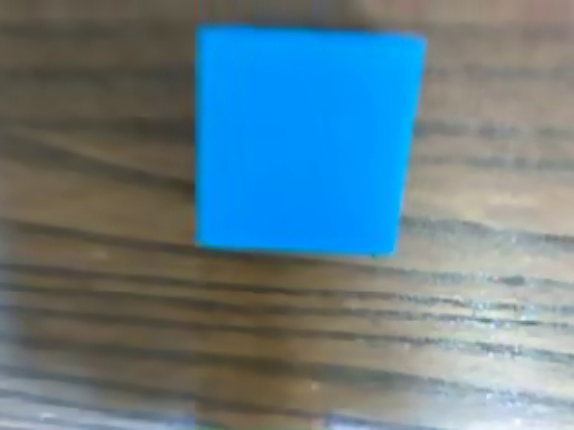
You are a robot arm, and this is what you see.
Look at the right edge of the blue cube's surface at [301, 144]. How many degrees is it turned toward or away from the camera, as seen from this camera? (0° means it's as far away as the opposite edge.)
0 degrees
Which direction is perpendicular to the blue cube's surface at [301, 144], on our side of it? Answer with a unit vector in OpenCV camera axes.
x=-0.02, y=0.19, z=-0.98
